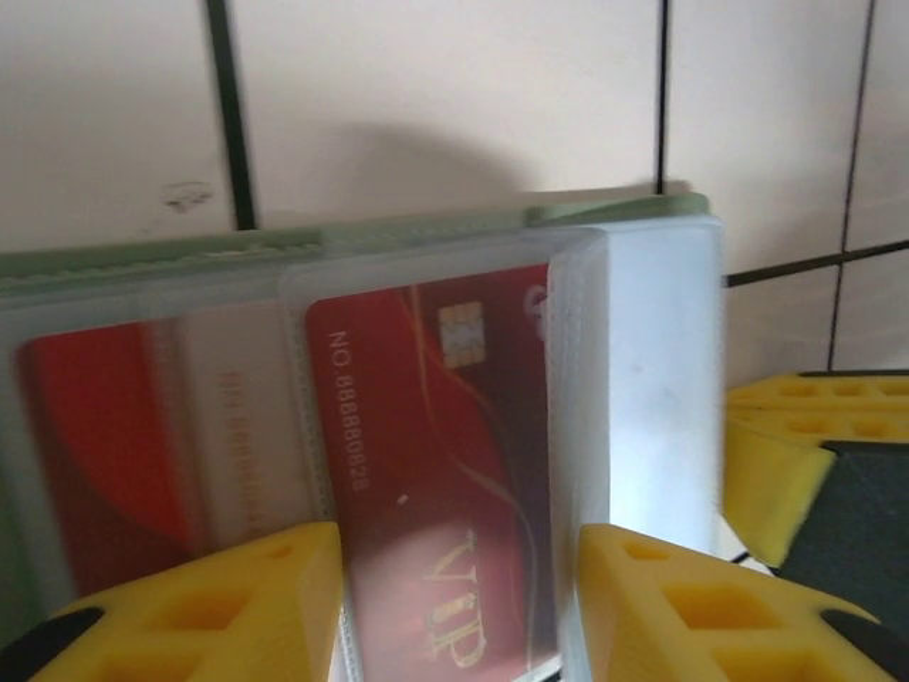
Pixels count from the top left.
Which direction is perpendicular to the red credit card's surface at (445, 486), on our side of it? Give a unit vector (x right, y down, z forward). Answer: [0.42, 0.16, -0.90]
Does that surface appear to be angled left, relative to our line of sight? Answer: No
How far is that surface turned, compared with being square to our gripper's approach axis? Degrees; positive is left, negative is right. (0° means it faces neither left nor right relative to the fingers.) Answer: -26
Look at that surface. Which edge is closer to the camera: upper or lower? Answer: The upper edge
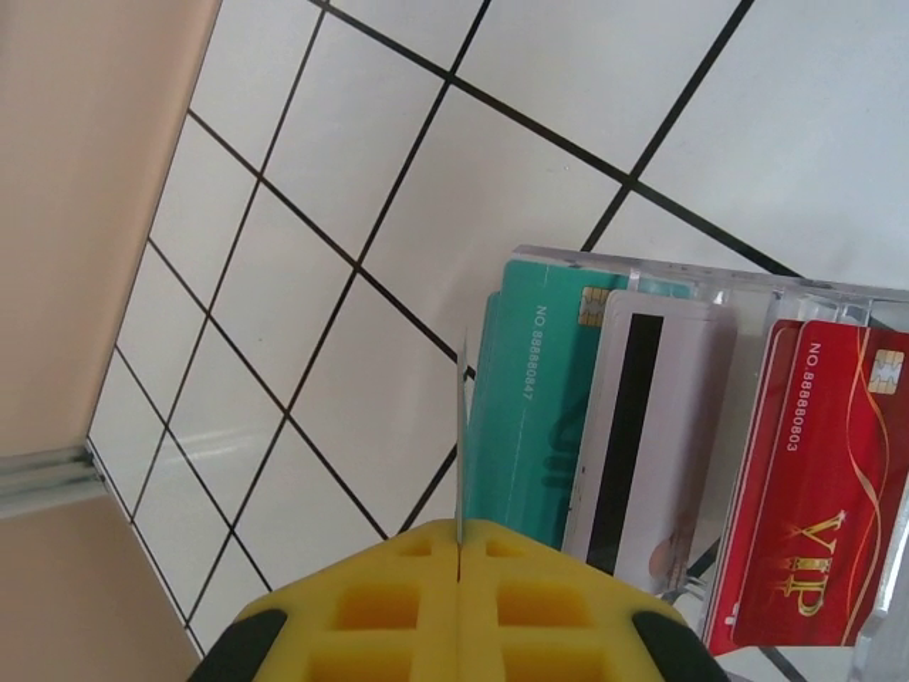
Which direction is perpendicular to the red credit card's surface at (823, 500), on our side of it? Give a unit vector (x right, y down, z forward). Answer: [0.18, 0.15, -0.97]
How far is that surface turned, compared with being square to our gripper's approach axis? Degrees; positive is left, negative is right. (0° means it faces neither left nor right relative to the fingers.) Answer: -11
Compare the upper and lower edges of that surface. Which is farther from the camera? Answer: The lower edge
